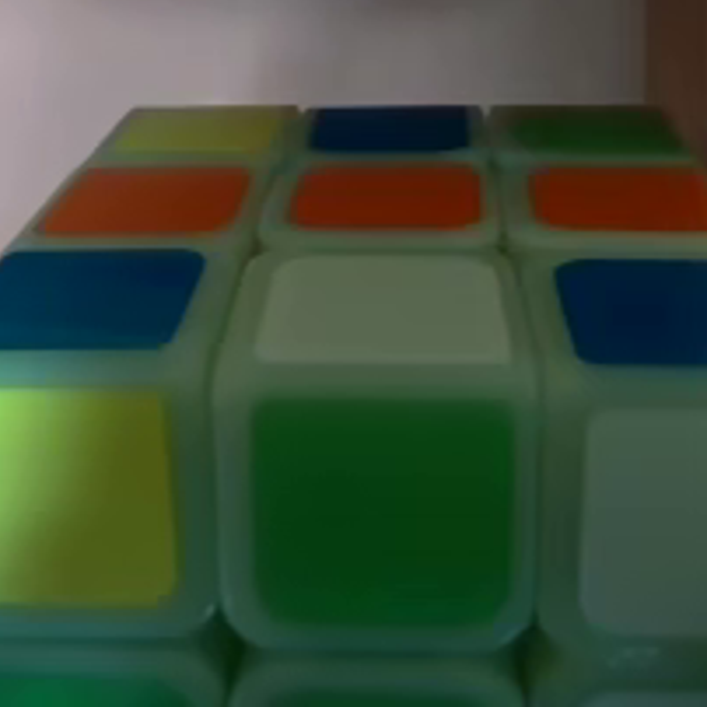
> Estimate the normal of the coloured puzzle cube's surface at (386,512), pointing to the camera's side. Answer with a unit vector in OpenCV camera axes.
[-0.06, 0.43, -0.90]
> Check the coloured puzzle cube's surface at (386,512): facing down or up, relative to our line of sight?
down
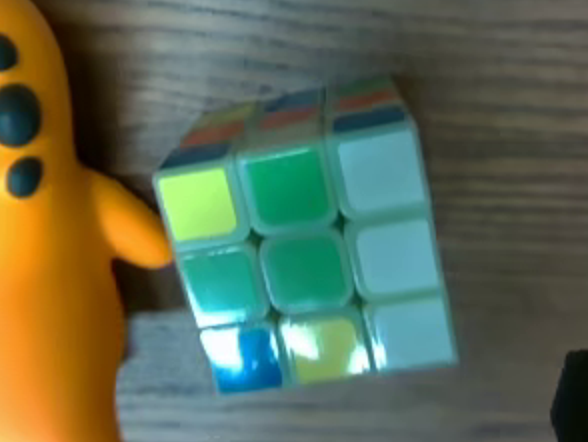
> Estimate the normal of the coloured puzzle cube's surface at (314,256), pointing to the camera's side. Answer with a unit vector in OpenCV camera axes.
[-0.06, 0.37, -0.93]
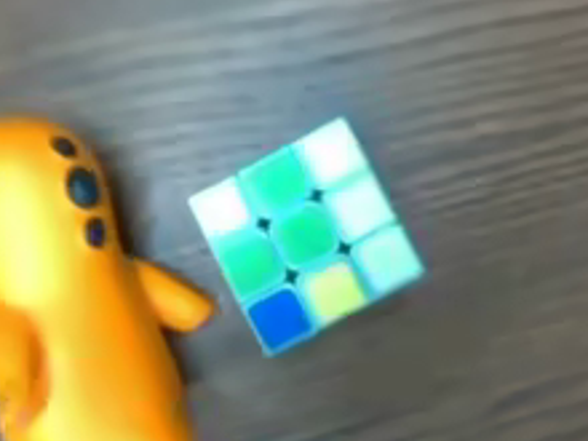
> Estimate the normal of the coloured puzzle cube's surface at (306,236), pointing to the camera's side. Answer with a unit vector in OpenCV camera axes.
[0.00, 0.02, -1.00]
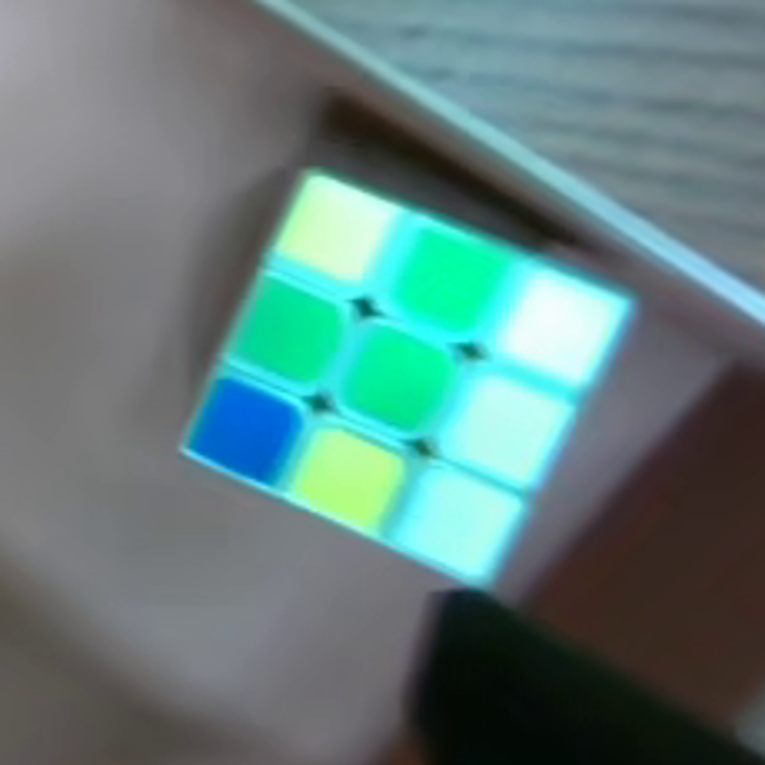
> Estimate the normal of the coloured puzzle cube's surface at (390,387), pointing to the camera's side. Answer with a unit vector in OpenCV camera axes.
[0.12, 0.20, -0.97]
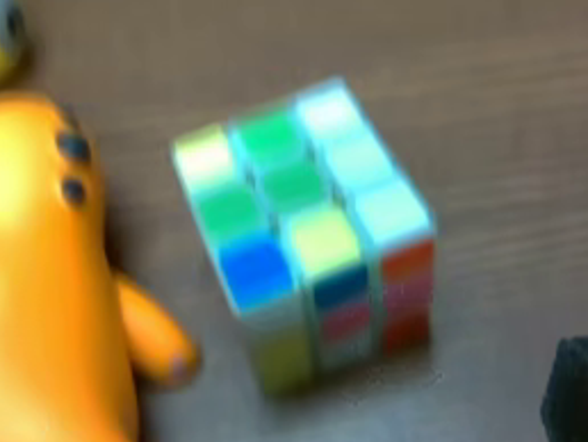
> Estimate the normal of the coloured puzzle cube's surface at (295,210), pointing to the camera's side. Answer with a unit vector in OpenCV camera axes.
[-0.09, -0.54, -0.84]
